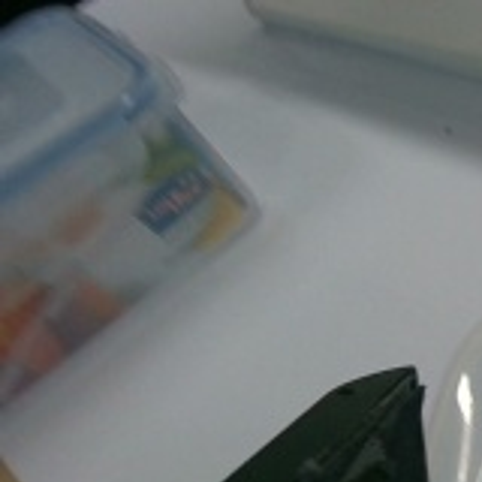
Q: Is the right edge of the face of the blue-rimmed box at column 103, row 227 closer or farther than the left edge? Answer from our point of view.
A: Farther
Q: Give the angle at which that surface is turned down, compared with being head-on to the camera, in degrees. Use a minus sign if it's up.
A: 26
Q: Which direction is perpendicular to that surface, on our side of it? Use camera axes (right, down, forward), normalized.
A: (0.39, 0.43, -0.82)
